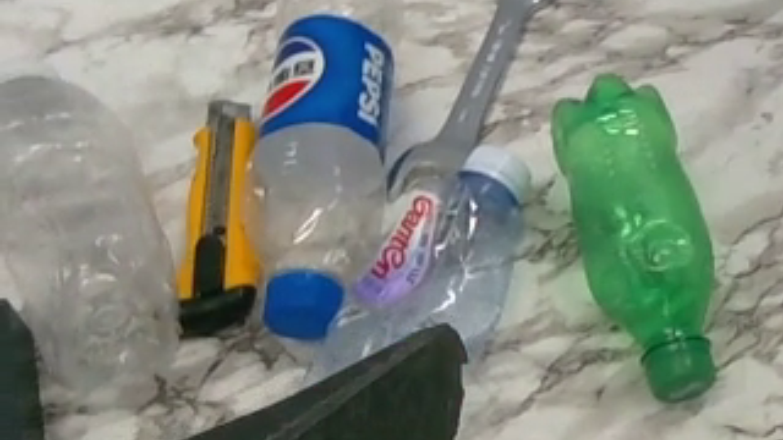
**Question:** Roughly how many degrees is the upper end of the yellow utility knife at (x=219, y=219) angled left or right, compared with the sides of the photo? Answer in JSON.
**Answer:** {"direction": "right", "degrees": 4}

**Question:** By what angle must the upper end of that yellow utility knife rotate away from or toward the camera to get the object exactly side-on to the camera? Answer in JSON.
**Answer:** {"turn": "toward", "degrees": 44}

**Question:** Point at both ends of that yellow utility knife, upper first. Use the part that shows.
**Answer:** (x=227, y=102) and (x=211, y=336)

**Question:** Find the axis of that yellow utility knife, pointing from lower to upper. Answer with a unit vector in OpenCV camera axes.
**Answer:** x=-0.05, y=-0.73, z=0.69

